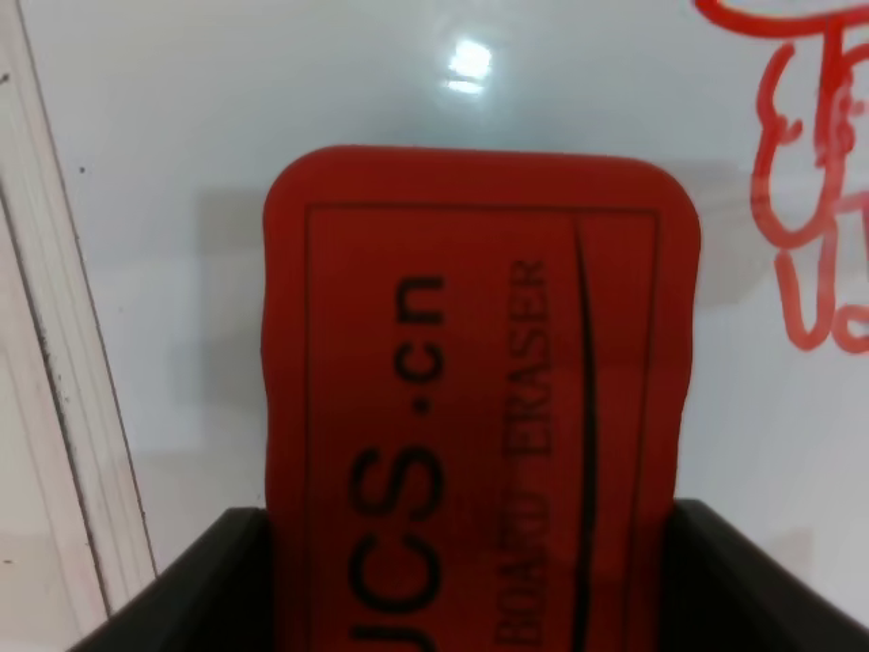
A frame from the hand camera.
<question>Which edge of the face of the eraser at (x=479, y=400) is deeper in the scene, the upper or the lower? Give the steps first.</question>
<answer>Normal (right, down, forward): x=-0.01, y=0.16, z=-0.99
Result: The lower edge</answer>
